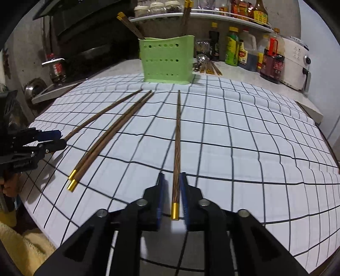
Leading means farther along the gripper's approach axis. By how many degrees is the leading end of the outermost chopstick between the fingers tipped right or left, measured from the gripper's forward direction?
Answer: 4 degrees right
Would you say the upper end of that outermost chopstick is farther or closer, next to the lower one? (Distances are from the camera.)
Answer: farther
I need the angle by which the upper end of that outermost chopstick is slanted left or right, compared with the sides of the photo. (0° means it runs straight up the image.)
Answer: 2 degrees right
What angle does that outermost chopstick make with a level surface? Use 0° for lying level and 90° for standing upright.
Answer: 0 degrees
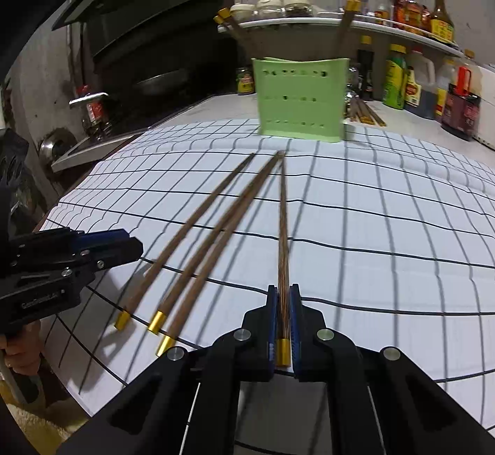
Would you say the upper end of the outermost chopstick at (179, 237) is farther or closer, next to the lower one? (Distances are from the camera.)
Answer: farther
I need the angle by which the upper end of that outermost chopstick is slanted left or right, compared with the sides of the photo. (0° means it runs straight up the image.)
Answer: 38 degrees right
